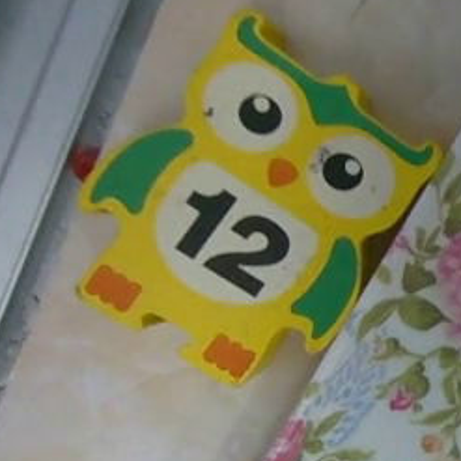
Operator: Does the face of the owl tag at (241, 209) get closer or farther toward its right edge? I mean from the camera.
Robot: closer
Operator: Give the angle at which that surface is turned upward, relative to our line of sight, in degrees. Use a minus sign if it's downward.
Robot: 1
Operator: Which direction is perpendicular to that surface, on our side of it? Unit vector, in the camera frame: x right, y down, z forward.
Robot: x=-0.26, y=0.00, z=-0.96
